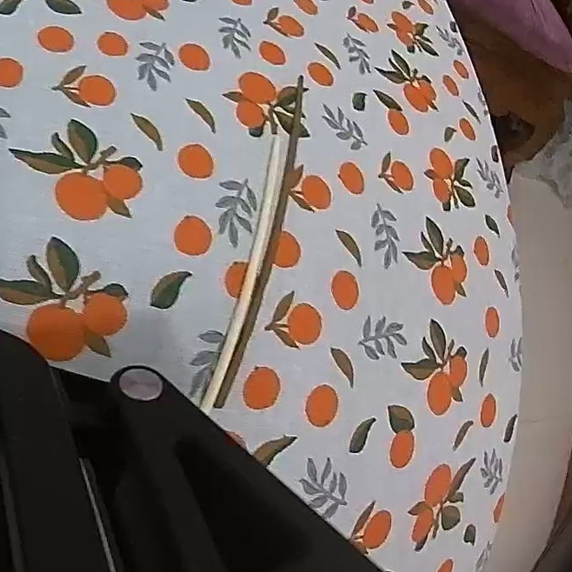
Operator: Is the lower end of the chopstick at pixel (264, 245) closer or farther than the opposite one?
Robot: closer
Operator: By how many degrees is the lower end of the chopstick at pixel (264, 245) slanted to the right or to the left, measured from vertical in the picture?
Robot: left by 14 degrees
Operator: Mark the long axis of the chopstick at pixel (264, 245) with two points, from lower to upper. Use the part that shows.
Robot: (210, 409) and (291, 74)
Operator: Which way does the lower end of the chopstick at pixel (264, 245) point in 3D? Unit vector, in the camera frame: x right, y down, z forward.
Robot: x=-0.18, y=0.87, z=-0.46
